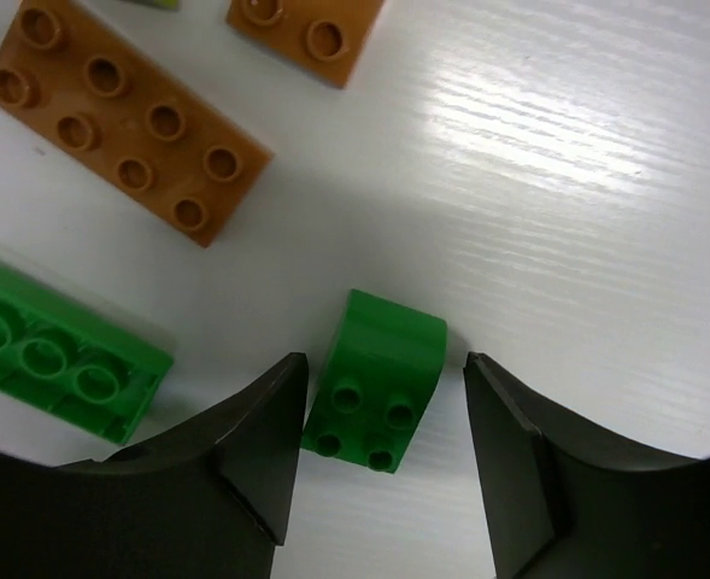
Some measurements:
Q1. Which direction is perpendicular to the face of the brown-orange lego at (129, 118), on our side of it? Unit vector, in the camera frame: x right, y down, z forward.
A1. x=-0.05, y=0.33, z=-0.94

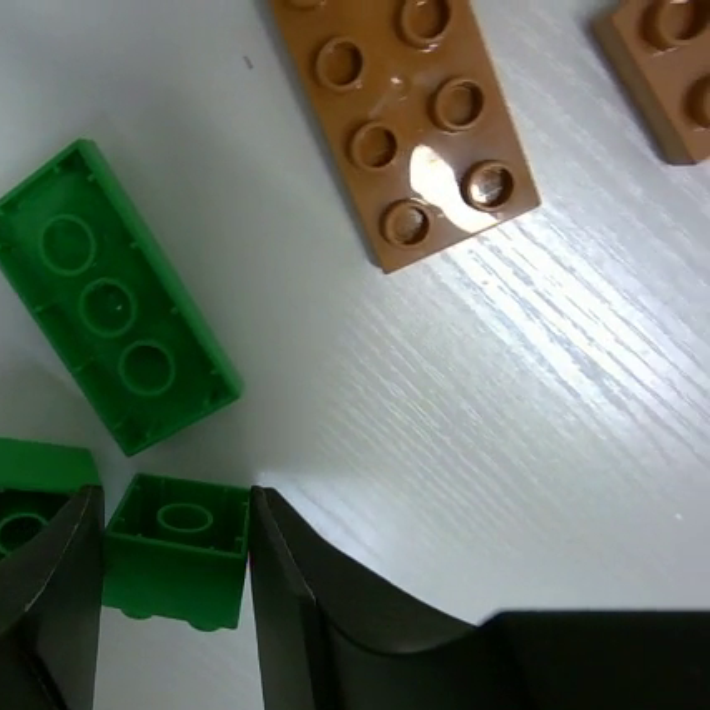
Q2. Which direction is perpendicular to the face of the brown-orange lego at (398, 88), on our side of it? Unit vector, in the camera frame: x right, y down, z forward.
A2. x=0.01, y=0.28, z=-0.96

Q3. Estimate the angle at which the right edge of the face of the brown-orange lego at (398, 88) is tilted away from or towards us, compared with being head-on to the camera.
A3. Away from us by 3°.

